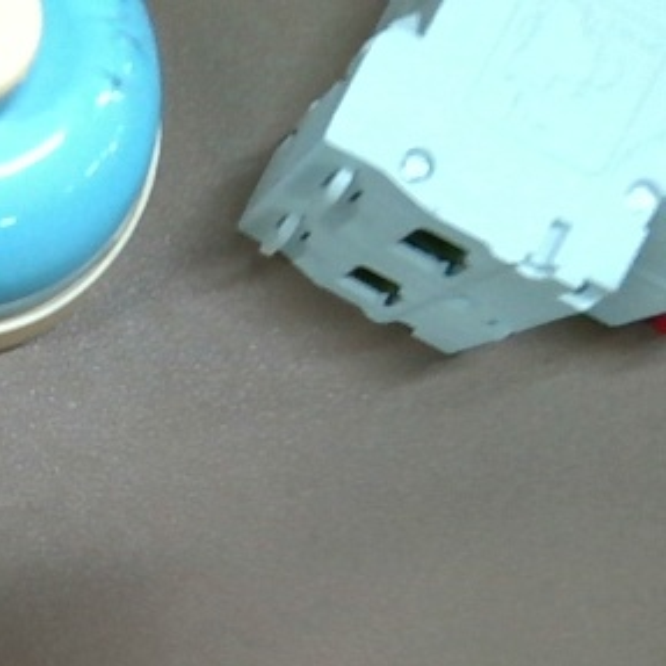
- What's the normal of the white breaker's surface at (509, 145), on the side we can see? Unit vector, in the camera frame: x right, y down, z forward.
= x=0.40, y=-0.21, z=-0.89
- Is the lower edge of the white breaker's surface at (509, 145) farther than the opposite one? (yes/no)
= No.
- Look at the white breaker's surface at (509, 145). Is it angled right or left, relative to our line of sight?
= Right.
